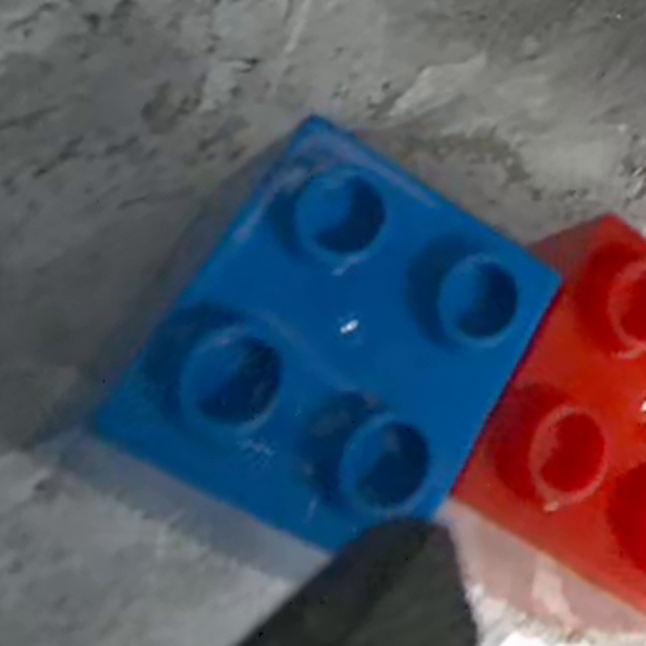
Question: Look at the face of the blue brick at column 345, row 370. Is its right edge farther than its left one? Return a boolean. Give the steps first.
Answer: Normal (right, down, forward): x=0.21, y=-0.09, z=-0.97
Result: true

